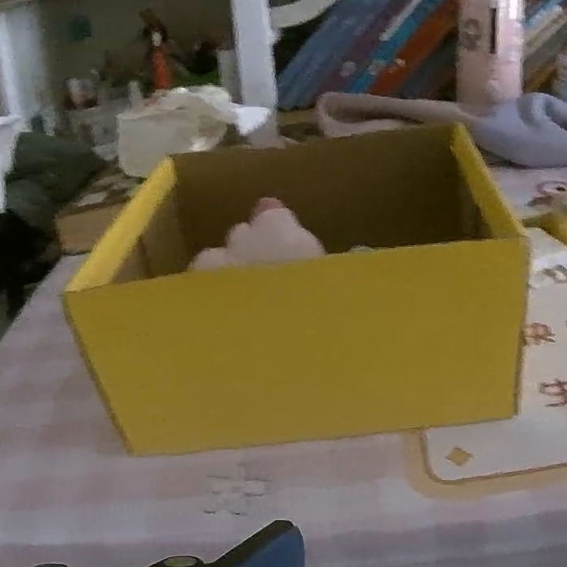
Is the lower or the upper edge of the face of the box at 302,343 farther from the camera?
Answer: Lower
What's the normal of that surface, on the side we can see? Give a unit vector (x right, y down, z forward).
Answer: [-0.08, 0.51, -0.85]
